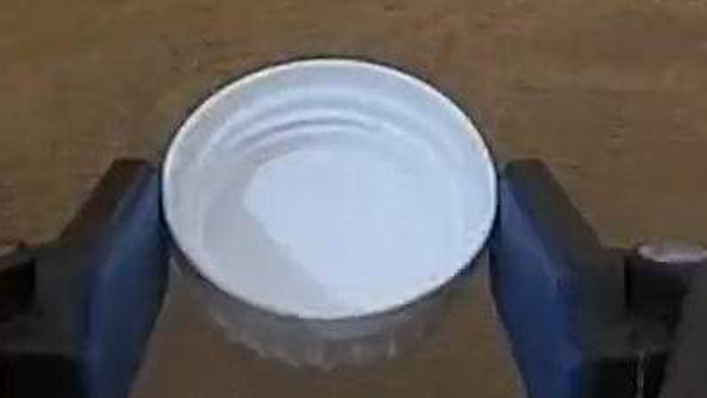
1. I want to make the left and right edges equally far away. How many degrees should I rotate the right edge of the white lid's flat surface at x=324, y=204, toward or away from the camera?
0°
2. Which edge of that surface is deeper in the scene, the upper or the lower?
upper
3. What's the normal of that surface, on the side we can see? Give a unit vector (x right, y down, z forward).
[0.02, -0.51, -0.86]
